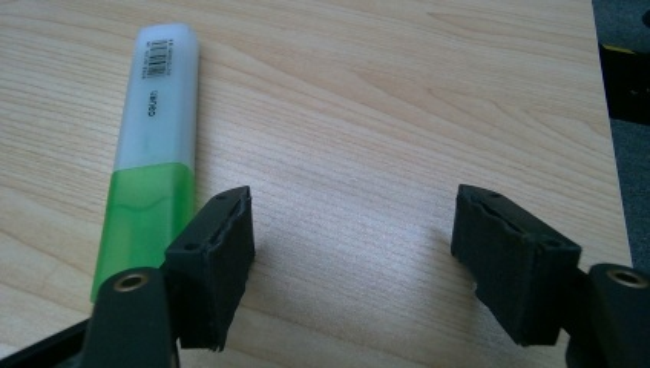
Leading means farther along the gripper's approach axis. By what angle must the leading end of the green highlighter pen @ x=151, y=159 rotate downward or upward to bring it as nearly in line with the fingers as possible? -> turn it down by 41°
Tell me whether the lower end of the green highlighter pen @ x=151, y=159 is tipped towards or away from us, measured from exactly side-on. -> towards
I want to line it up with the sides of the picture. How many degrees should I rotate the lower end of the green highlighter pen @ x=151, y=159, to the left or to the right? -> turn it right by 10°
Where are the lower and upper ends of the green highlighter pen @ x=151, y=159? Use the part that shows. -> x=127, y=299 and x=175, y=21
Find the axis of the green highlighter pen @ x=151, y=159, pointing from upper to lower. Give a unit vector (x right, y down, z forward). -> [0.12, 0.85, -0.51]
